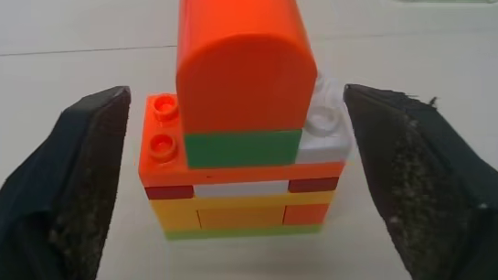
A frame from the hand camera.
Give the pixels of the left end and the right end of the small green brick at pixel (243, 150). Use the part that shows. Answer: (185, 152) and (302, 147)
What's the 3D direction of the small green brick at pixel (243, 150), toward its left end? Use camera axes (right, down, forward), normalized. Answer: (-1.00, 0.06, -0.06)
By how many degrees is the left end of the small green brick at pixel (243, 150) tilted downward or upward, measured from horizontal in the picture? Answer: 3 deg downward
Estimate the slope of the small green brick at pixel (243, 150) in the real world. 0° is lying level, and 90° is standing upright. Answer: 1 deg
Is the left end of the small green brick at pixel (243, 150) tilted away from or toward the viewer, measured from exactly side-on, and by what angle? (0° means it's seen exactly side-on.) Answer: 2 deg toward the viewer
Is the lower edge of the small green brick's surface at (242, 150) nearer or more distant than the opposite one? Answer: more distant
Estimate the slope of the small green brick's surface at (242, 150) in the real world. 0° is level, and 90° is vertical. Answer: 88 deg
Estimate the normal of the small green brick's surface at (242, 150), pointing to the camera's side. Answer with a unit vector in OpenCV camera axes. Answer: (0.08, 0.85, -0.51)
